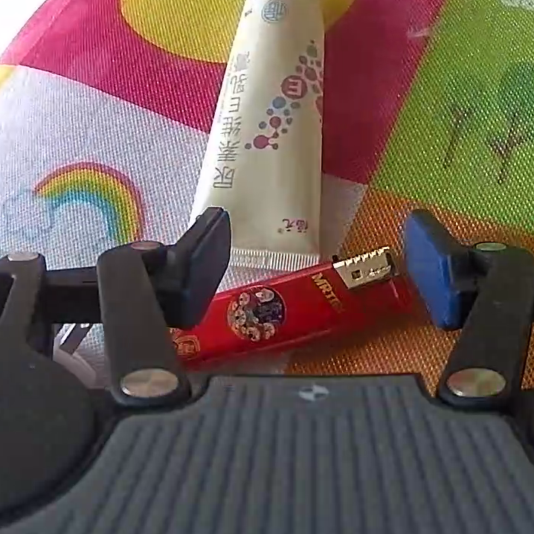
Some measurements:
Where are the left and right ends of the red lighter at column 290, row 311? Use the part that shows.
column 174, row 343 and column 404, row 271
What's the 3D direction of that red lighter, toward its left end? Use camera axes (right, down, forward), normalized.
x=-0.95, y=0.31, z=0.11
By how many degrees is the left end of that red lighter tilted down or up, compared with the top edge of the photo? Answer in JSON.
{"direction": "down", "degrees": 17}
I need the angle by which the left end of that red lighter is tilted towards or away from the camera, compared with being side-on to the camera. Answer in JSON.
{"direction": "away", "degrees": 6}
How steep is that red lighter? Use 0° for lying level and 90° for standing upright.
2 degrees
